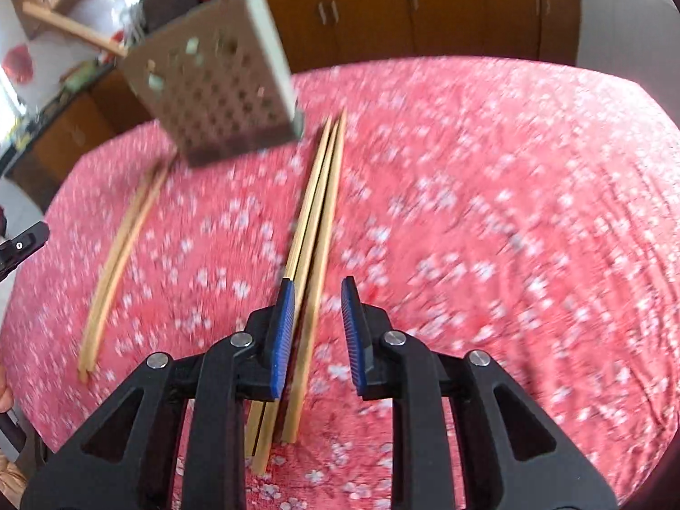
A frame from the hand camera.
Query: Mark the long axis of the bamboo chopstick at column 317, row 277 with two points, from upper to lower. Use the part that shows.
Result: column 344, row 109 and column 288, row 442
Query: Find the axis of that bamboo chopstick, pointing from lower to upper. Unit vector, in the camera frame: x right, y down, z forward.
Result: x=0.11, y=-0.89, z=0.45
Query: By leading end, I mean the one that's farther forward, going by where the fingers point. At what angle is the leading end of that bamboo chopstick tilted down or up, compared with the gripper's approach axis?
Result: 41 degrees up.
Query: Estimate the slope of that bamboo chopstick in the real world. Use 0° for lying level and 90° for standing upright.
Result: 2 degrees.
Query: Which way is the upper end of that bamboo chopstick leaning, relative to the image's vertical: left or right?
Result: Right.
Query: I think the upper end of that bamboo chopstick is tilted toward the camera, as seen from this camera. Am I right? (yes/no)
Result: No.
